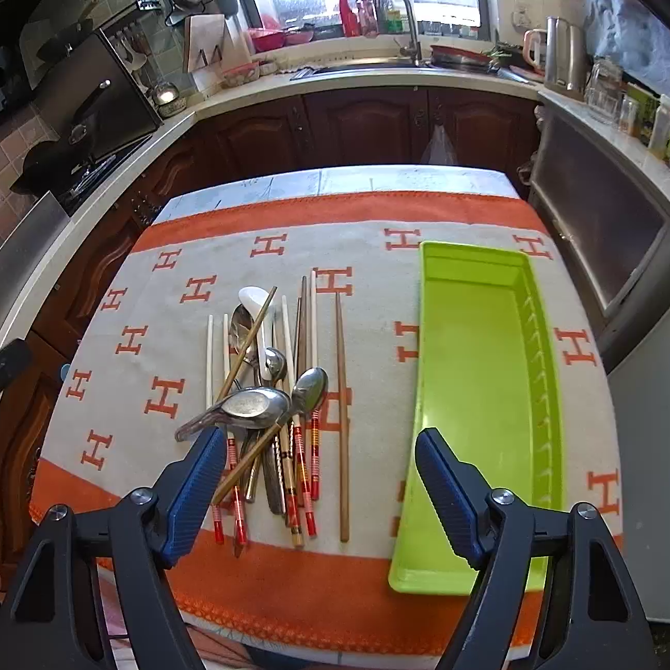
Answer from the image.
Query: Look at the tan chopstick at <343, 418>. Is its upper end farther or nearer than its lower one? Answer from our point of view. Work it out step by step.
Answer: Ends: upper <338, 292>; lower <345, 542>
Axis, lower to upper (right, down, forward): x=-0.02, y=-0.82, z=0.57
Result: farther
